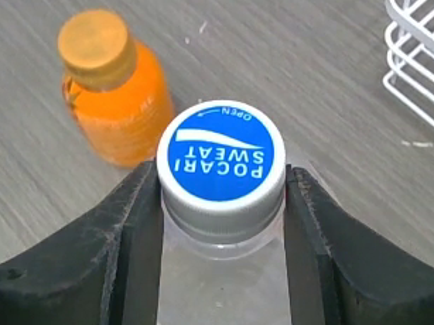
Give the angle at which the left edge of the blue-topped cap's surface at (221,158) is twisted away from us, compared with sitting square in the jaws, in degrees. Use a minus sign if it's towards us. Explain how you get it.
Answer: Normal (right, down, forward): [-0.05, -0.43, -0.90]
Line between the fingertips: [1.00, 0.01, -0.03]
Result: 1
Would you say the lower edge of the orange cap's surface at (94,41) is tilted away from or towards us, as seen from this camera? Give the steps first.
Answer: Normal (right, down, forward): [-0.07, -0.33, -0.94]
Result: towards
